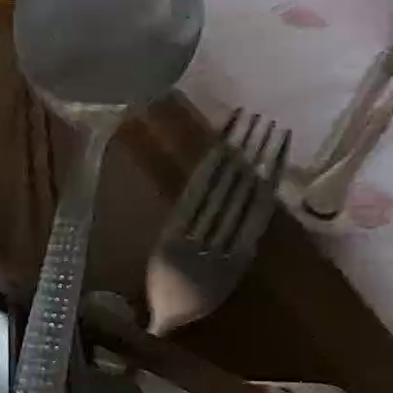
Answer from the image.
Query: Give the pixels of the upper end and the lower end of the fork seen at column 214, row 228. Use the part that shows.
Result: column 264, row 116 and column 159, row 337
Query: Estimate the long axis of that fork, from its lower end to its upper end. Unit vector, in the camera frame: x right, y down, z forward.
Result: [0.38, -0.75, 0.54]
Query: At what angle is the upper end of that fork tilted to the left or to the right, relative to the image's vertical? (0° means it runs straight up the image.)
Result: 25° to the right.
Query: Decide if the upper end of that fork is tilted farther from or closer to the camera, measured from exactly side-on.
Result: Farther from the camera.
